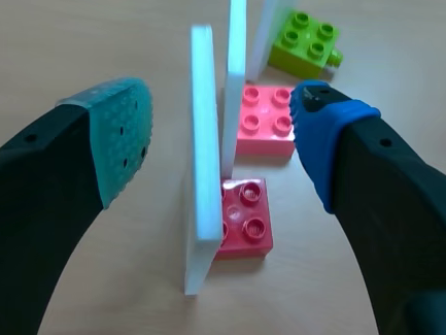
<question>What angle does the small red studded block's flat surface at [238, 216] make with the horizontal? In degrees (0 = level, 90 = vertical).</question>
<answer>2°</answer>
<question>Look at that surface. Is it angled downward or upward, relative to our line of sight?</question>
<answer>Up</answer>
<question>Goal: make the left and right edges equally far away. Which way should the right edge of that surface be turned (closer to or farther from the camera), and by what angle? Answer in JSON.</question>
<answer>{"turn": "closer", "degrees": 3}</answer>
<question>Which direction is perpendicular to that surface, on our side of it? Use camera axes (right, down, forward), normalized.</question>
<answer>(0.02, -0.30, -0.95)</answer>
